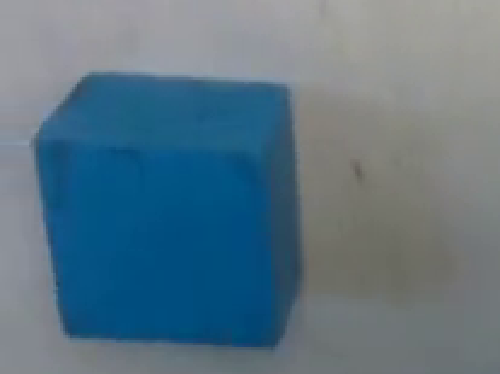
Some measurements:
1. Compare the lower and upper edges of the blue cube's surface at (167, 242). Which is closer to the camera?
the upper edge
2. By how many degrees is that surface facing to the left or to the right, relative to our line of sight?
15 degrees to the left
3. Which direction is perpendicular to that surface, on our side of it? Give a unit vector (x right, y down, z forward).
x=-0.20, y=0.38, z=-0.90
